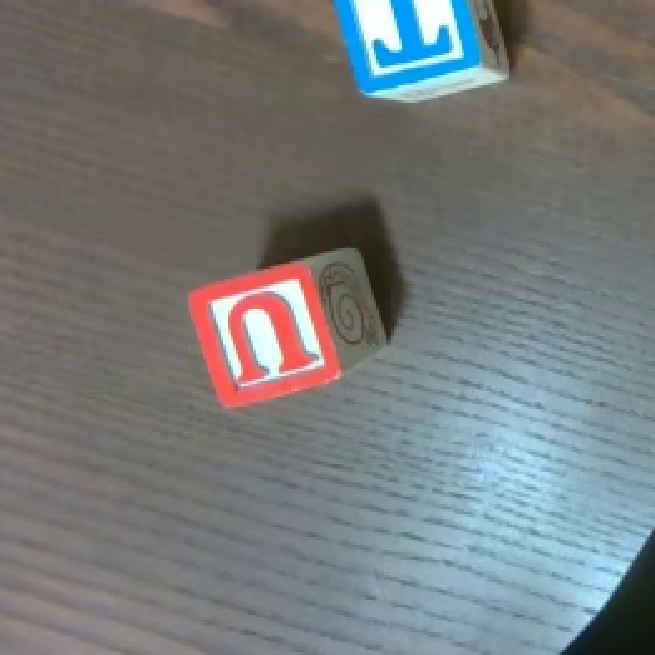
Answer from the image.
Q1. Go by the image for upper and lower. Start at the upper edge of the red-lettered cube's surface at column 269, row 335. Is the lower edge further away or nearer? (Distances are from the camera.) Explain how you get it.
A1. Normal (right, down, forward): x=-0.40, y=0.19, z=-0.90
Result: further away

